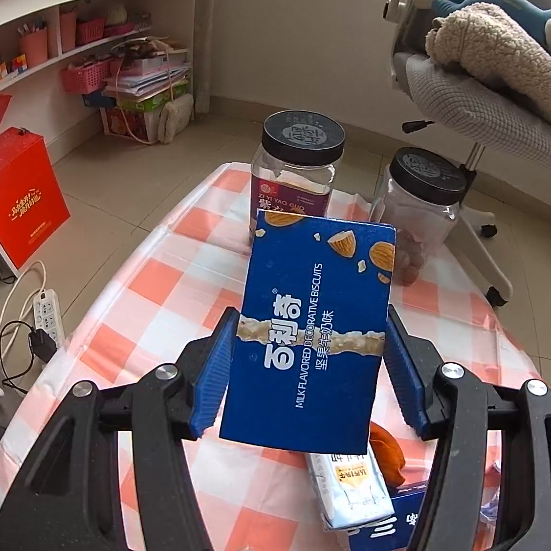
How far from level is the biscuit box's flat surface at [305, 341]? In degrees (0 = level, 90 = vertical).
27 degrees

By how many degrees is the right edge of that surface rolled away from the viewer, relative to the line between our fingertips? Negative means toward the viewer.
1

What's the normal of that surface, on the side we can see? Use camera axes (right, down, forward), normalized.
[-0.08, -0.19, -0.98]

